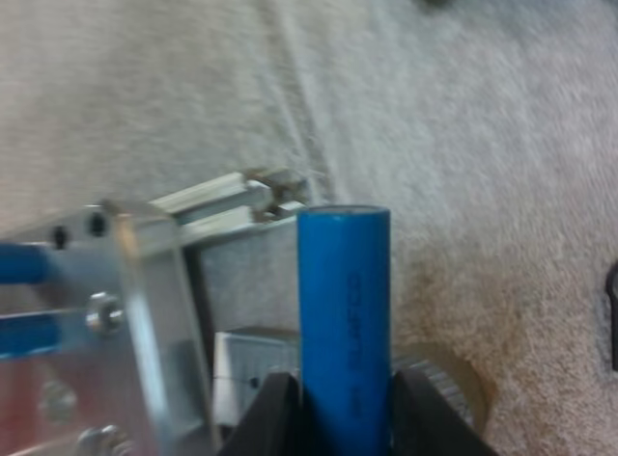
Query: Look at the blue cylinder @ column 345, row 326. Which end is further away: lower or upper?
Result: lower
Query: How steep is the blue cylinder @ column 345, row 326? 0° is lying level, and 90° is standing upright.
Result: 4°
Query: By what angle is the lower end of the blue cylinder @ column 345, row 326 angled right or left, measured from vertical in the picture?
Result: right by 1°
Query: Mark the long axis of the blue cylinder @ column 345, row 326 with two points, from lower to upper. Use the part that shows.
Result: column 349, row 455 and column 342, row 206
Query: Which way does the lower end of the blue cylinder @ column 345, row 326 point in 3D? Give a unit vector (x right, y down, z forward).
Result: (0.03, 1.00, 0.08)
